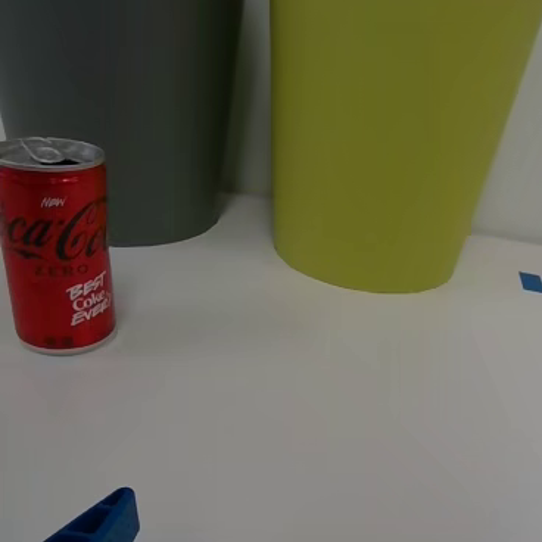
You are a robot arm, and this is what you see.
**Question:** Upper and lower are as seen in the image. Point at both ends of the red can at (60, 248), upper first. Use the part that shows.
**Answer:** (59, 138) and (62, 353)

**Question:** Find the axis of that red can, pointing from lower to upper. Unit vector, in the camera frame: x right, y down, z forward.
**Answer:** (0.16, -0.91, -0.39)

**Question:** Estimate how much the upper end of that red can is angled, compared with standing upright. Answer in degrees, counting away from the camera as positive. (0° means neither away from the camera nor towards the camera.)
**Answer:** 0

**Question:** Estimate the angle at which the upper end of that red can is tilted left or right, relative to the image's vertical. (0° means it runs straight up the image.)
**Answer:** 1° left

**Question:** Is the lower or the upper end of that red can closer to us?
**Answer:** Upper

